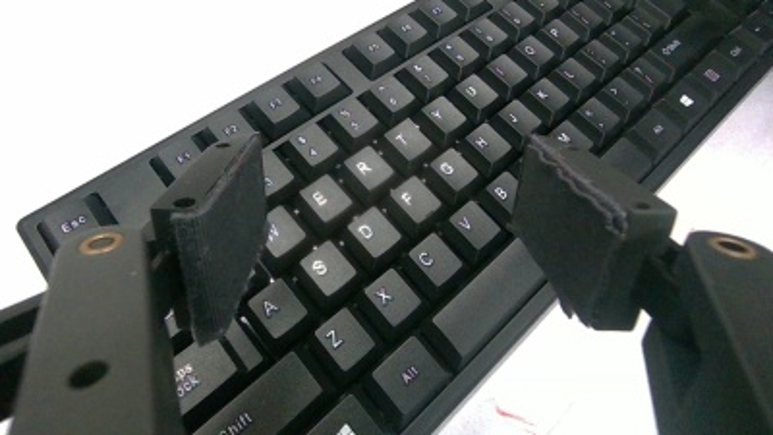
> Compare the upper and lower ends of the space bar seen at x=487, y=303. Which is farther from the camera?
the upper end
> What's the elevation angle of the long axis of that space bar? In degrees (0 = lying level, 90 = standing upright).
2°
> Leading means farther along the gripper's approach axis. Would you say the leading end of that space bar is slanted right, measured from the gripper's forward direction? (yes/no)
yes
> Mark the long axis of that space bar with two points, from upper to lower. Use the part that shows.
x=535, y=254 and x=439, y=352
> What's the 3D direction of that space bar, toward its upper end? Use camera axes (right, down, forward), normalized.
x=0.72, y=-0.56, z=0.40
